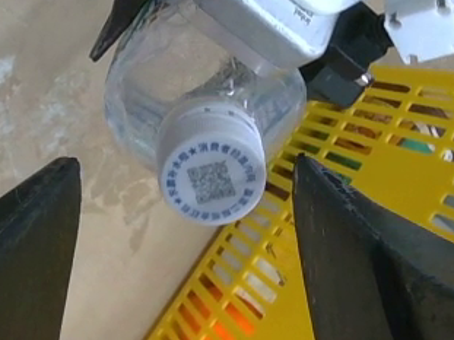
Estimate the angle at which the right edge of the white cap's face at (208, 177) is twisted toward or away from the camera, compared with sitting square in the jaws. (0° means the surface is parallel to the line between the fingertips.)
Toward the camera by 1 degree

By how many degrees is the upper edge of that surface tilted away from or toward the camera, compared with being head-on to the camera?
Toward the camera by 32 degrees

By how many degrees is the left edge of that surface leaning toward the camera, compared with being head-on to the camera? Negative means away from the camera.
1

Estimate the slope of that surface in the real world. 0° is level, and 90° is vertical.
32 degrees

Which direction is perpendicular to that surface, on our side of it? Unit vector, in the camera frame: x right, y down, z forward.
x=0.04, y=0.51, z=-0.86

